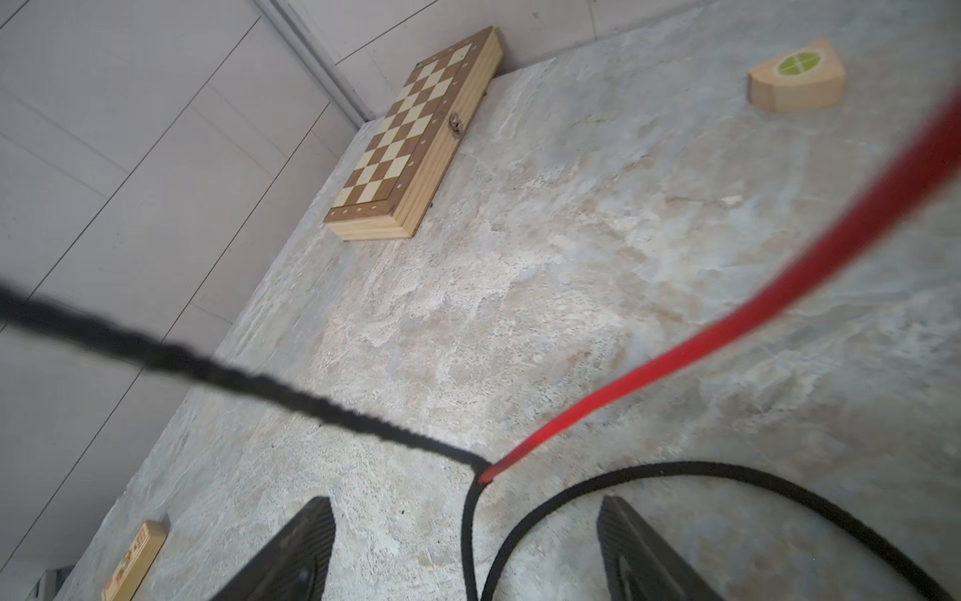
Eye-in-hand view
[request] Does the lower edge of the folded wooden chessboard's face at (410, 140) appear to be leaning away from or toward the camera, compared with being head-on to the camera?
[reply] Toward.
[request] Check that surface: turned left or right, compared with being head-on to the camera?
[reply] Left.
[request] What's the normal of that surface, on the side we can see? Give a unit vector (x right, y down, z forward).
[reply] (-0.48, -0.51, -0.72)
